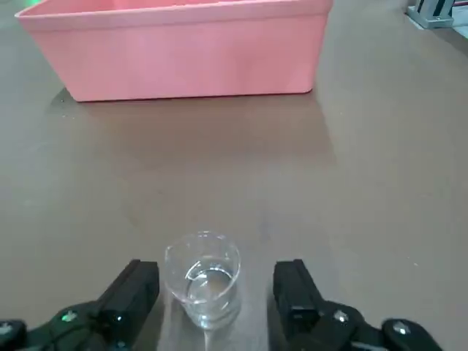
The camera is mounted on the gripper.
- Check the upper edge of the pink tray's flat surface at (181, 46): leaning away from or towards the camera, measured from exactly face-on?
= towards
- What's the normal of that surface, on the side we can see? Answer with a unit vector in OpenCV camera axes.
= x=-0.05, y=0.77, z=-0.63
